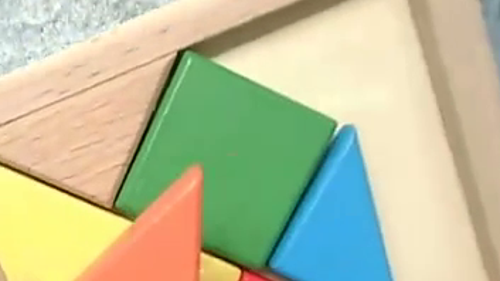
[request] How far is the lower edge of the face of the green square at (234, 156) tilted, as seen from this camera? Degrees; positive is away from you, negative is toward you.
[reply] 0
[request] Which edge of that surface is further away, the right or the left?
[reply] the right edge
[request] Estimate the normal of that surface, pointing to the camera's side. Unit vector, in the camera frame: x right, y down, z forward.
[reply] (0.16, -0.03, -0.99)
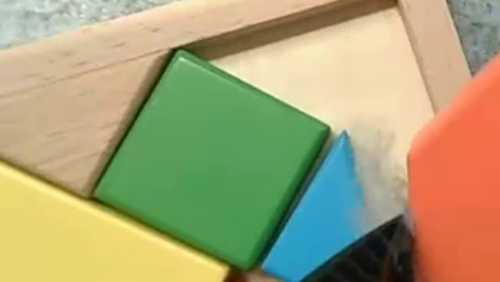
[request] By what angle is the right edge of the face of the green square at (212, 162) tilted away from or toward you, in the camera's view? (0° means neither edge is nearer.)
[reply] 14 degrees toward me
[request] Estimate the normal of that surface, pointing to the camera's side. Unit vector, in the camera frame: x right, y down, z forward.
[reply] (-0.18, -0.07, -0.98)
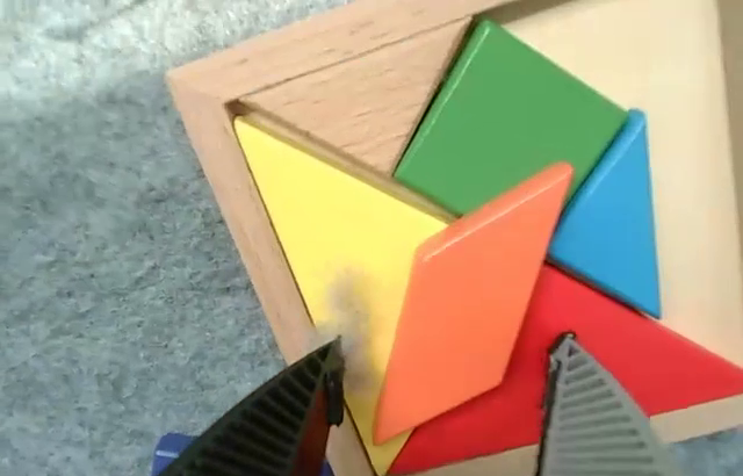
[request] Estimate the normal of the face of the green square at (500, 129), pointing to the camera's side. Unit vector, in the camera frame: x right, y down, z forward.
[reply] (-0.02, 0.26, -0.96)
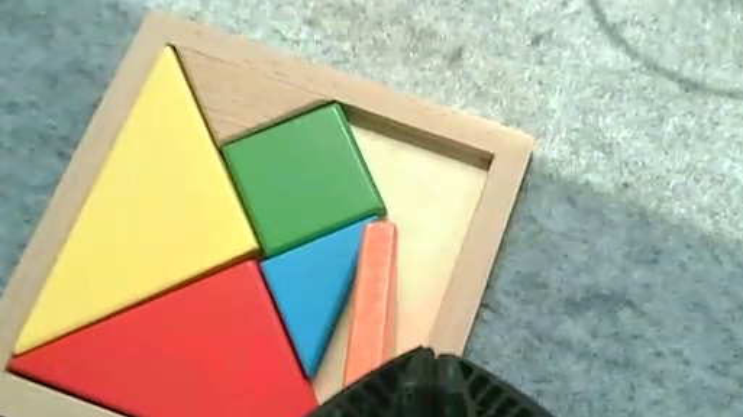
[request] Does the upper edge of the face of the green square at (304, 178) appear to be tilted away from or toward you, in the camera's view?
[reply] away from me
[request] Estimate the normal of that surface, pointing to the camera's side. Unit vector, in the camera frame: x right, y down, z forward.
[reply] (-0.11, -0.27, -0.95)
